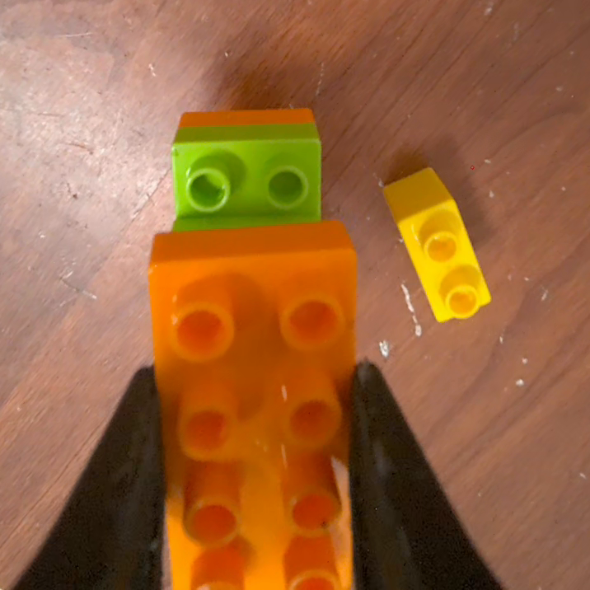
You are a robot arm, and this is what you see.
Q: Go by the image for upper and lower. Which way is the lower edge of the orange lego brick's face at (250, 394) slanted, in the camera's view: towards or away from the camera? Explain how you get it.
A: Normal (right, down, forward): [0.11, 0.47, -0.88]
Result: Away from the camera
